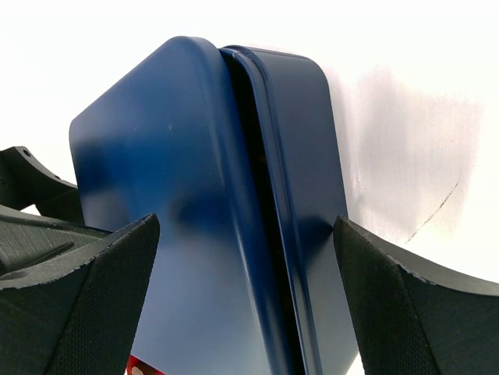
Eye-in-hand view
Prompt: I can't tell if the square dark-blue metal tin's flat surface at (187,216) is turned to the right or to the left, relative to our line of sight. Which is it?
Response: To the left.

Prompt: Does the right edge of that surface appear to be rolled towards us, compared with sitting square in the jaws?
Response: Yes.

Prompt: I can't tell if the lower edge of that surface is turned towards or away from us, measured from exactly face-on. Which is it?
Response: Away from us.

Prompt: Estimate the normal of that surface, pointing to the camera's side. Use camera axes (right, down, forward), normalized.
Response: x=-0.66, y=0.21, z=-0.72

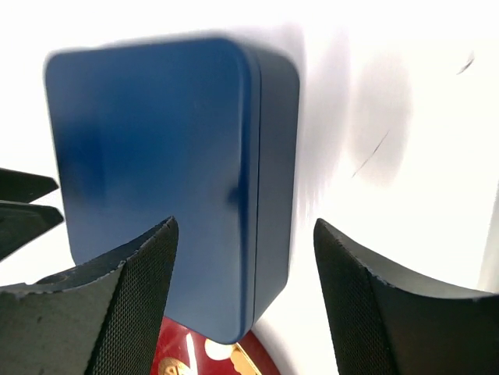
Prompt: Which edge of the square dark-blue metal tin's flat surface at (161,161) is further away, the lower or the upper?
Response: The lower edge.

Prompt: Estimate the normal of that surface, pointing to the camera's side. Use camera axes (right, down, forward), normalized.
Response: x=-0.51, y=0.22, z=-0.83

